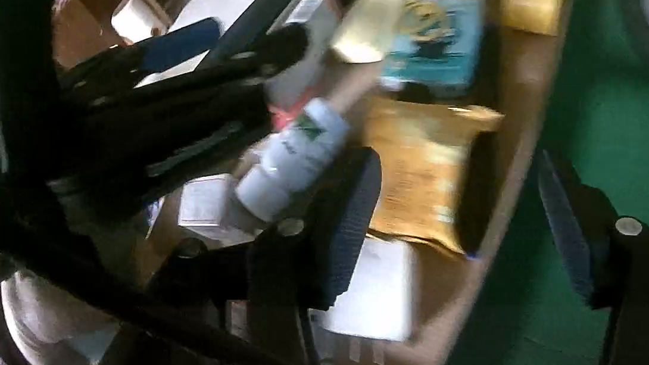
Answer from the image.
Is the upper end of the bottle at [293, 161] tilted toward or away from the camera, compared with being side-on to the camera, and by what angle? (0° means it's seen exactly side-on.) 9 degrees toward
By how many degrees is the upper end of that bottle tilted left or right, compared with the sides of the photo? 40 degrees right
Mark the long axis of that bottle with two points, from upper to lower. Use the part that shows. [336, 111] and [252, 213]
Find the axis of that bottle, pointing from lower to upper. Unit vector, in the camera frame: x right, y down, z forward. [0.64, -0.76, -0.14]
